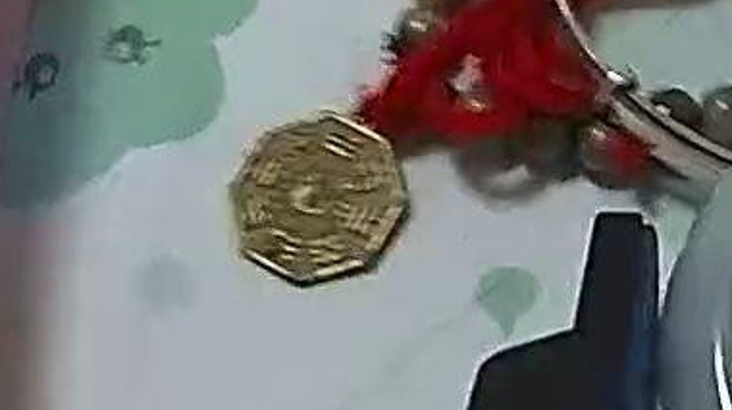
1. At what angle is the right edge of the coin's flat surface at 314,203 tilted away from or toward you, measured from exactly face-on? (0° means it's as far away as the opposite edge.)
14 degrees toward
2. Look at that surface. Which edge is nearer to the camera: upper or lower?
lower
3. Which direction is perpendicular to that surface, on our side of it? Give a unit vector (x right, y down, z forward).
[-0.18, -0.44, -0.88]
